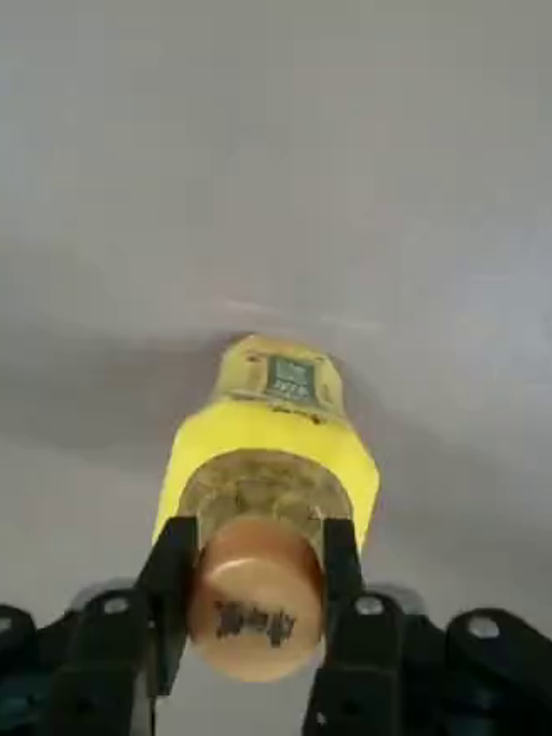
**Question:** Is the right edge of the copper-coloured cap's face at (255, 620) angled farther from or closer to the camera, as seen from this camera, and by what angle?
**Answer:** farther by 1°

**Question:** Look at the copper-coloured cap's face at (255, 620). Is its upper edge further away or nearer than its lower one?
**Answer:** nearer

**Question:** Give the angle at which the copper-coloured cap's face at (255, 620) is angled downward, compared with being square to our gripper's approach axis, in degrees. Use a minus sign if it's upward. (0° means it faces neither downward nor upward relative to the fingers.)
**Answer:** -3

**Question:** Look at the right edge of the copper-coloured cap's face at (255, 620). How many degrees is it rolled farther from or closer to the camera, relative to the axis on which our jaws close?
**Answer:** farther by 5°

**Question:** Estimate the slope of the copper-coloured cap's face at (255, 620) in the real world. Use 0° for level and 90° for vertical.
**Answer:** 0°

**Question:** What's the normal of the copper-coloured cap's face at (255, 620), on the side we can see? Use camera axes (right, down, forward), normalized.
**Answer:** x=0.04, y=0.12, z=-0.99

